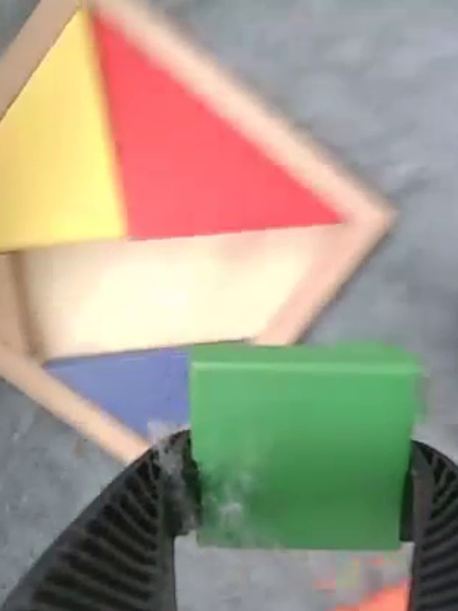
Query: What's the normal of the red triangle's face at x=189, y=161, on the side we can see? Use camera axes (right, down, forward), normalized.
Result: (-0.03, -0.01, -1.00)
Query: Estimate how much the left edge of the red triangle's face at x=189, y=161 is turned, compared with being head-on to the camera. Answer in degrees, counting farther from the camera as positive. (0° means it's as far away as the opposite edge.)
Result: 5
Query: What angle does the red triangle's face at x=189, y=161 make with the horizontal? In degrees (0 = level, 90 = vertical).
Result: 6 degrees.
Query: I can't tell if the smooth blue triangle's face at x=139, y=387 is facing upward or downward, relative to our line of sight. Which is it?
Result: Downward.
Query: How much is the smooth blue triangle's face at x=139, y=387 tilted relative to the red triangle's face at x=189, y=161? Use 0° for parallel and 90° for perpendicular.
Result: 6 degrees.
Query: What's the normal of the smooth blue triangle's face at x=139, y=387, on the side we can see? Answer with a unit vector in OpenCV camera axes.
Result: (-0.05, 0.09, -0.99)
